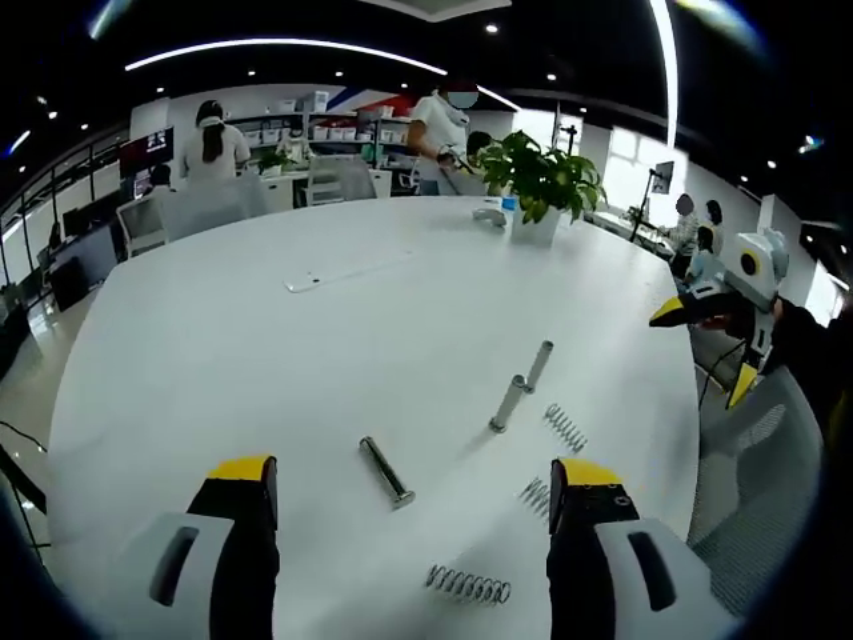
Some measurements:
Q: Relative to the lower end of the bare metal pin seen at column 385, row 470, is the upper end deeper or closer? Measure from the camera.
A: Deeper.
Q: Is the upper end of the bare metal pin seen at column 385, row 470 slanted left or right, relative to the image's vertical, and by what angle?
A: Left by 33°.
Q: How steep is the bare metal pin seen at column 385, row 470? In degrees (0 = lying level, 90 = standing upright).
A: 1°.
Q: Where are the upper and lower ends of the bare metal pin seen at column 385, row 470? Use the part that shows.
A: column 364, row 437 and column 408, row 503
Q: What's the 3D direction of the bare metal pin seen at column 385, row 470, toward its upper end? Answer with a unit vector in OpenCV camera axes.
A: [-0.57, -0.52, 0.64]
